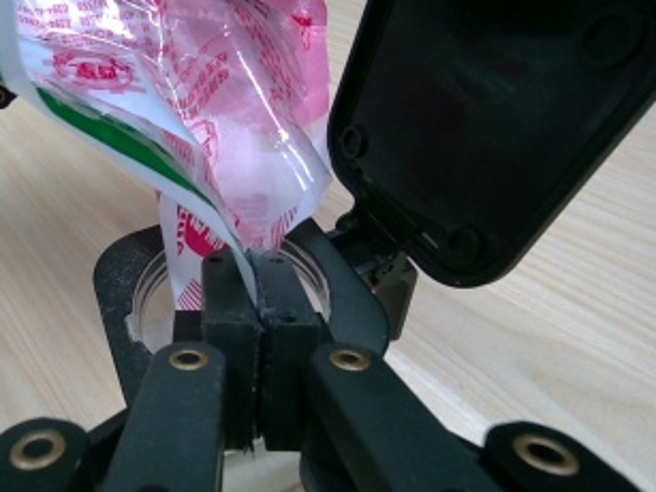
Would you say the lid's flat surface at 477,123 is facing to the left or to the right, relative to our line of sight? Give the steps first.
Normal (right, down, forward): x=-0.83, y=0.16, z=-0.54
Result: To the left

